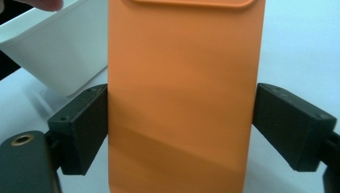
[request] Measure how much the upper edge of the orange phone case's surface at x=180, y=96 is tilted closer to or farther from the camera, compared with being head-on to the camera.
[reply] 5 degrees closer
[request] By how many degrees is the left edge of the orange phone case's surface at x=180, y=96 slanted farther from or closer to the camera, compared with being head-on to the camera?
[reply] 2 degrees farther
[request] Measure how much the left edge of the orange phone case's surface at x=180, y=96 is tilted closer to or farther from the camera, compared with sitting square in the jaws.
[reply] 6 degrees farther
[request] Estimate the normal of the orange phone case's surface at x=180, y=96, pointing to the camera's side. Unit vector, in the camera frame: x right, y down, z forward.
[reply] (-0.10, 0.09, -0.99)
